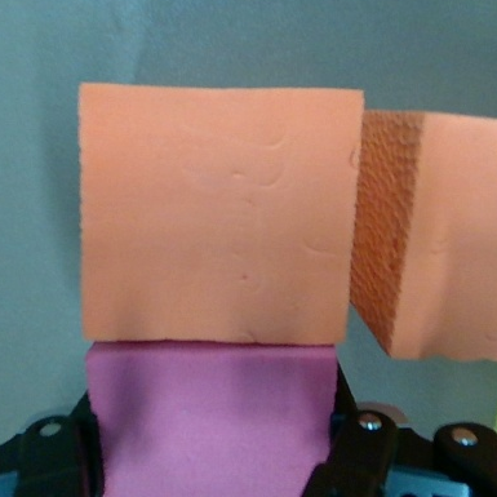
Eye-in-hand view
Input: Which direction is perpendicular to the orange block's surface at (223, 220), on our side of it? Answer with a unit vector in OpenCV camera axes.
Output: (0.02, 0.27, -0.96)
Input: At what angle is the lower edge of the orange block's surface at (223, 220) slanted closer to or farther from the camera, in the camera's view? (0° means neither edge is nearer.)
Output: 13 degrees farther.
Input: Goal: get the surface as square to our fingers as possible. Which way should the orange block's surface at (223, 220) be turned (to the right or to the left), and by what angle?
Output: Turn it 2 degrees left.
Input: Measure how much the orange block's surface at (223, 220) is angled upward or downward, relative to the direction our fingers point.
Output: 3 degrees down.
